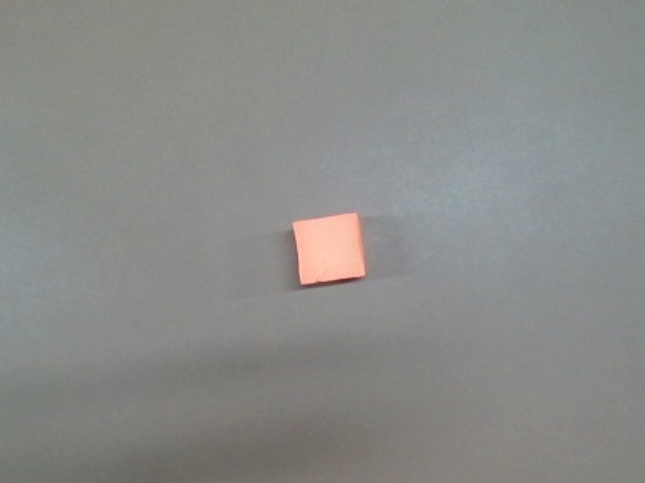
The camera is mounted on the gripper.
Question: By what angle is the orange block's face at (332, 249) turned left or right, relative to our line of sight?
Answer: 4 degrees left

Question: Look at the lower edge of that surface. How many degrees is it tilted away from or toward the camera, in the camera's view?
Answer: 4 degrees toward

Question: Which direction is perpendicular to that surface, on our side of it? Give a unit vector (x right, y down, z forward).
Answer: [-0.09, -0.08, -0.99]

